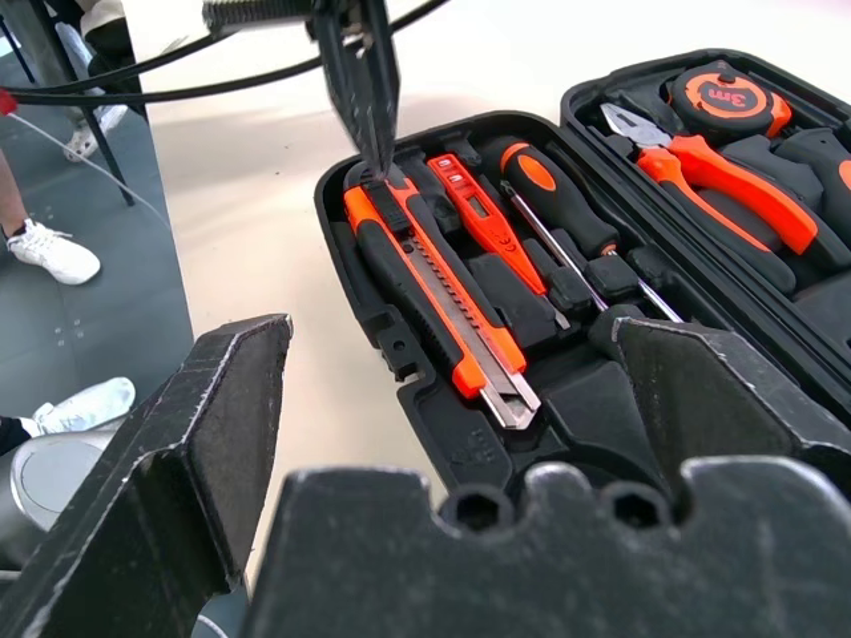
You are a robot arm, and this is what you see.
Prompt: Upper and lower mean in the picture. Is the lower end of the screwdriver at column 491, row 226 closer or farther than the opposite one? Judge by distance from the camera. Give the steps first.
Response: Ends: lower column 544, row 297; upper column 437, row 154
Axis, upper to lower (right, down, forward): (0.42, 0.74, -0.52)
Result: Closer

